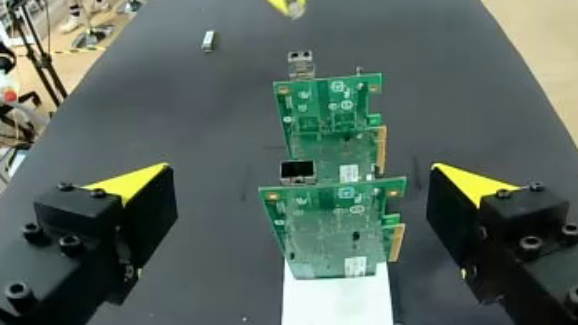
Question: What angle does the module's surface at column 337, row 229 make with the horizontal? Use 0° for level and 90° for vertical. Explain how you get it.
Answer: Normal (right, down, forward): (-0.05, 0.77, -0.63)
Up: (-0.16, -0.62, -0.77)
Result: 89°

